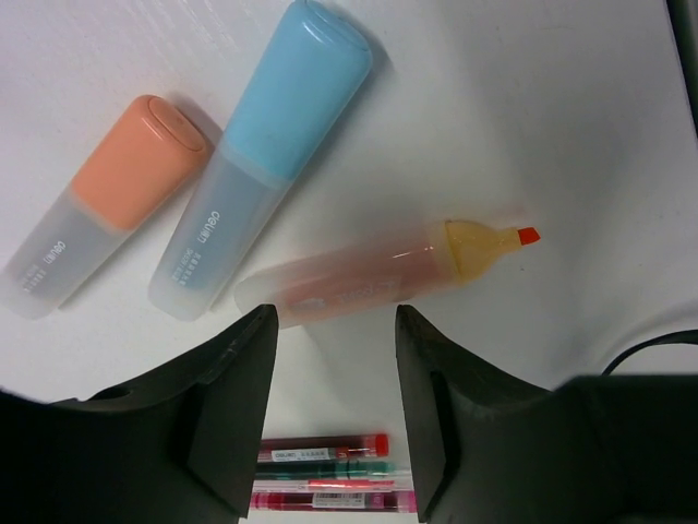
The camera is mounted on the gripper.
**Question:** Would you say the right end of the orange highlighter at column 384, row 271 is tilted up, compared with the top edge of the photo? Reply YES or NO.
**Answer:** YES

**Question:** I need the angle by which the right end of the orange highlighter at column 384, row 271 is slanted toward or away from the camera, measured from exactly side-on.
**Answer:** 16° toward

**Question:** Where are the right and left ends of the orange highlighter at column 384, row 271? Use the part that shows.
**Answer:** column 538, row 232 and column 237, row 308

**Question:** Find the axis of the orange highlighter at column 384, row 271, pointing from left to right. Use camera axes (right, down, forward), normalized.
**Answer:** [0.92, -0.25, -0.31]

